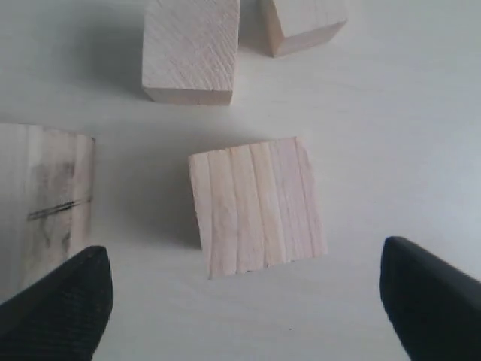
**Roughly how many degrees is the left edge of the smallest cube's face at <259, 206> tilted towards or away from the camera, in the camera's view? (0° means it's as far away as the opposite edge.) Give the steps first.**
Normal (right, down, forward): [0.07, -0.01, -1.00]
Result: towards the camera by 7°

